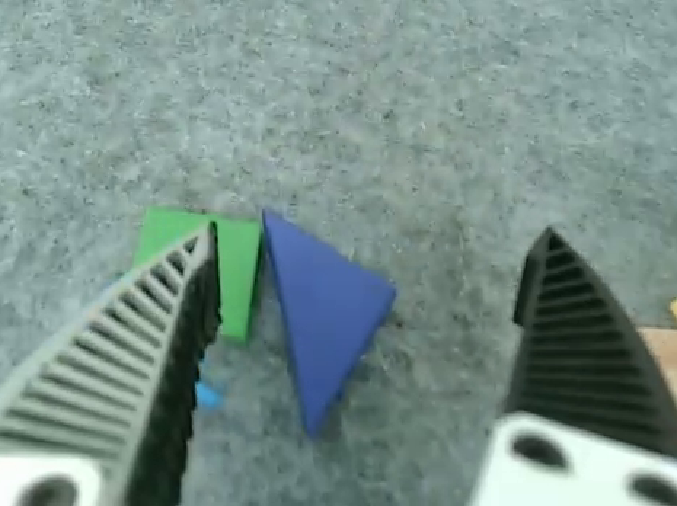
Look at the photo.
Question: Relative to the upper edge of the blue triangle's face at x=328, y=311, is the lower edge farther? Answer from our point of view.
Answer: no

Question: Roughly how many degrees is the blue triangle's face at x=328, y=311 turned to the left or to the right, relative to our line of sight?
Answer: 10° to the right

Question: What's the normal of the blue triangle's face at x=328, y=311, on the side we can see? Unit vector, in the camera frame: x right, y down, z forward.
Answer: (0.17, -0.35, -0.92)

